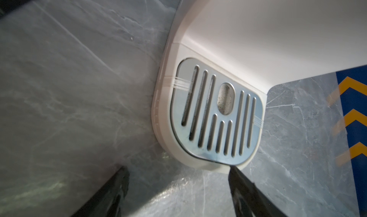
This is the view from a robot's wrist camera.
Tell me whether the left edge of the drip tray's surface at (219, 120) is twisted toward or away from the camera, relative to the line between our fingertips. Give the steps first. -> Normal (right, down, forward): x=0.43, y=0.00, z=-0.90
Line between the fingertips: x=1.00, y=-0.01, z=0.03
Result: Toward.
